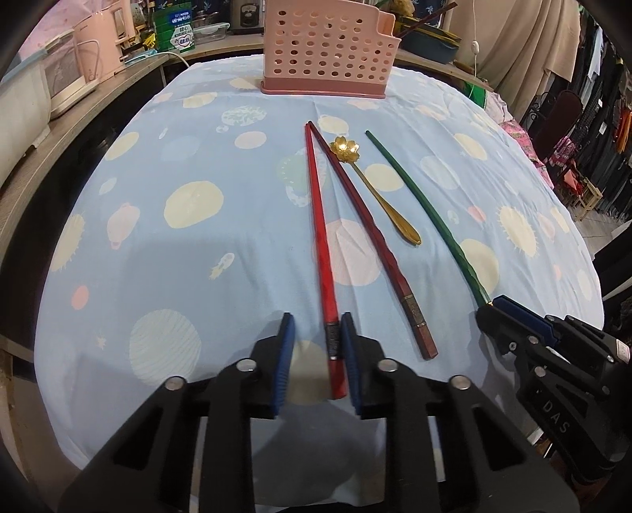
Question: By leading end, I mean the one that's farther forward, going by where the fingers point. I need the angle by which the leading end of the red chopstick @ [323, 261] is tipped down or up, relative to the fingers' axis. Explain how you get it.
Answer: Ends: upper [306, 124]; lower [339, 398]
Axis, lower to upper (right, down, forward): x=-0.09, y=-0.86, z=0.50
Fingers: x=-0.01, y=-0.27, z=0.96
Result: 44 degrees up

